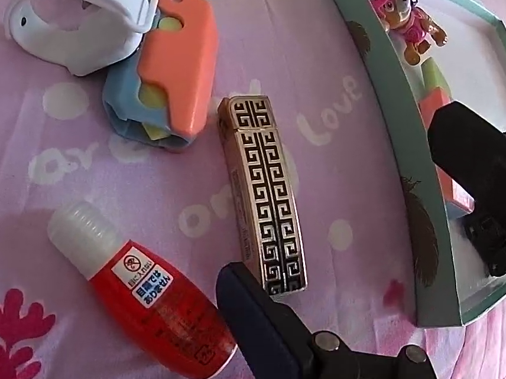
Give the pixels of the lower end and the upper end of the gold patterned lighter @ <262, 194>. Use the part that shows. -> <277, 296> and <238, 93>
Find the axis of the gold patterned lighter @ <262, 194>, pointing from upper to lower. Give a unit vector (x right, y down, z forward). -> [0.20, 0.96, -0.22]
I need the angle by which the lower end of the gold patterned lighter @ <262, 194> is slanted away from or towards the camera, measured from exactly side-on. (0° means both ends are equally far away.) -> towards the camera by 12°
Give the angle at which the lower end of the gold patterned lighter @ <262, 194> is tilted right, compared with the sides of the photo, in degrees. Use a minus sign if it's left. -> 11
